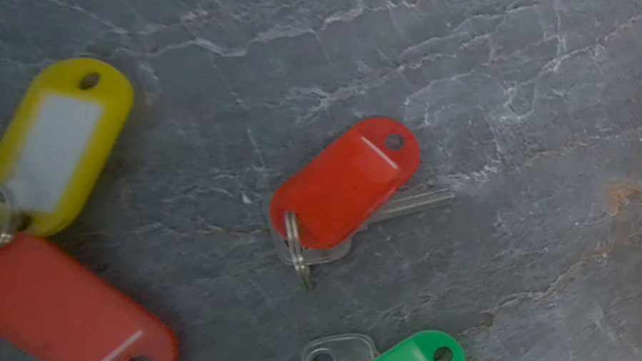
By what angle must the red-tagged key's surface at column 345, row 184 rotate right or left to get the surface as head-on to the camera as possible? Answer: Turn it 8° right
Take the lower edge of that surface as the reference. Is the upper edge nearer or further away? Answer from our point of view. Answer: Further away
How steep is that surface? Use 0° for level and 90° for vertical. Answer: 3°
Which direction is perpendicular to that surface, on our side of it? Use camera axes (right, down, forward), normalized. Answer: (-0.16, -0.26, -0.95)
